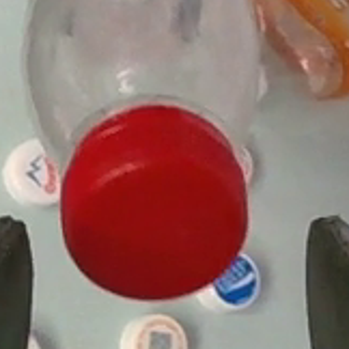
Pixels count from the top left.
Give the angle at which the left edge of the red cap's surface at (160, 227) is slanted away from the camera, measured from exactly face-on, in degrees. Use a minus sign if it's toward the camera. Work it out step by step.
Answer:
Normal (right, down, forward): (0.06, 0.49, -0.87)
Result: -3
